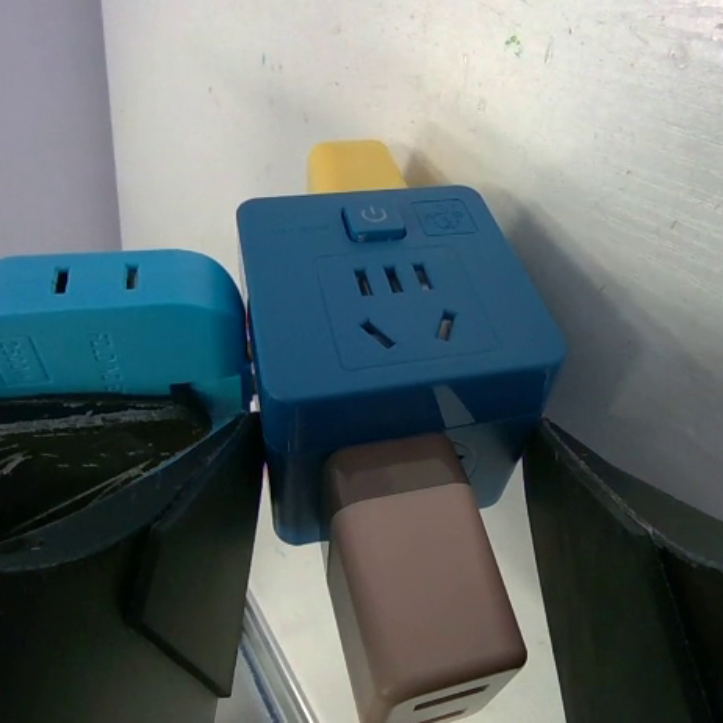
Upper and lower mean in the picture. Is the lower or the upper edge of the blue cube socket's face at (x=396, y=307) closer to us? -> Lower
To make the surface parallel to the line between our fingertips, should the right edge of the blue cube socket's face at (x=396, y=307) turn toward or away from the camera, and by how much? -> Turn it toward the camera by 6 degrees
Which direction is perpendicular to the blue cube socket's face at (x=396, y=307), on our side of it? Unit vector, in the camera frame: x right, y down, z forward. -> (0.06, -0.62, -0.78)
